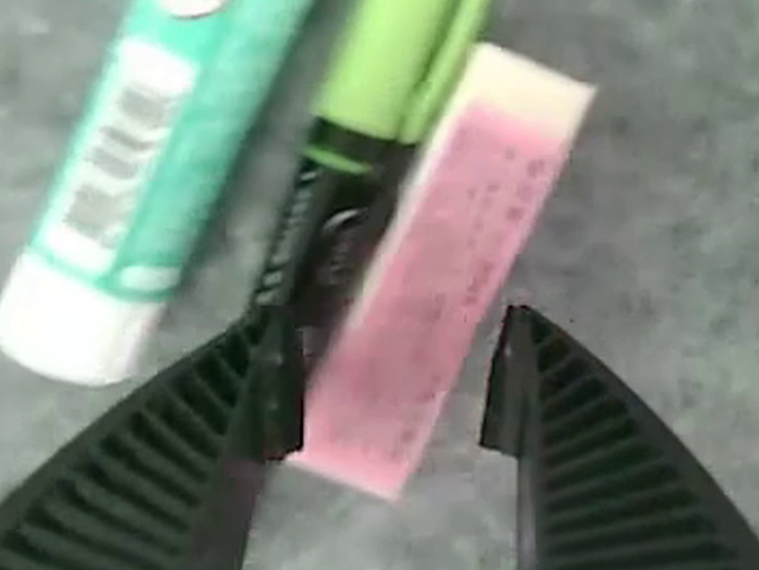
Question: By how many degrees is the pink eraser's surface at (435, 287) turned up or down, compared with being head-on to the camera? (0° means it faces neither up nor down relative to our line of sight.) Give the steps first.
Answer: Normal (right, down, forward): (-0.02, 0.23, -0.97)
Result: Down by 14°

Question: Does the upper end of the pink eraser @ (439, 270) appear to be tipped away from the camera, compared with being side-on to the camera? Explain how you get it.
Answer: Ends: upper (536, 62); lower (338, 485)
Axis, lower to upper (right, down, forward): (0.41, -0.88, -0.23)
Result: No

